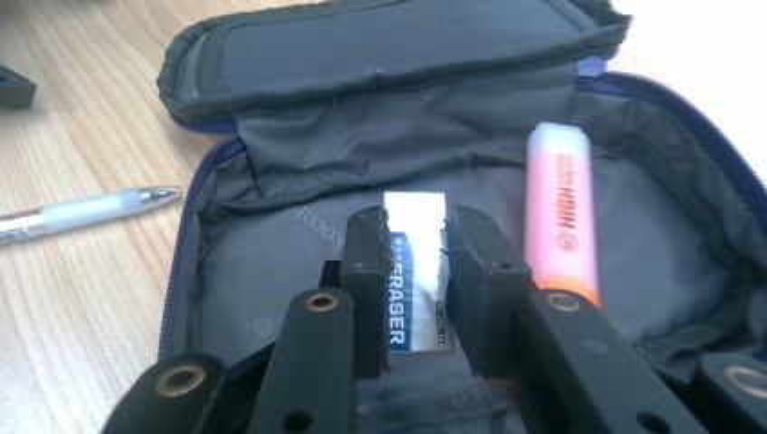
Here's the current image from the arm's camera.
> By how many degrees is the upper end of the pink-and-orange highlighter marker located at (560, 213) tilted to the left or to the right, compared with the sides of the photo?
1° to the left
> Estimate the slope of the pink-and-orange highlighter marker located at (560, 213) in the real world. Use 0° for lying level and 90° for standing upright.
3°
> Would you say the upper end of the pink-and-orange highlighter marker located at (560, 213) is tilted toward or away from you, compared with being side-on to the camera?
Away from me
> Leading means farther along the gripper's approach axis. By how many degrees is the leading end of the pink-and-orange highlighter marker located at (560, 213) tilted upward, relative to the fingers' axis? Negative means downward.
41
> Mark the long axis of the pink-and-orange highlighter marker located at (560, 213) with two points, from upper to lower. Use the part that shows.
(558, 121) and (562, 304)
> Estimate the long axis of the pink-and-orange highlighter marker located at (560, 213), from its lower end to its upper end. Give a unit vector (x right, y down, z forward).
(0.22, -0.83, 0.51)
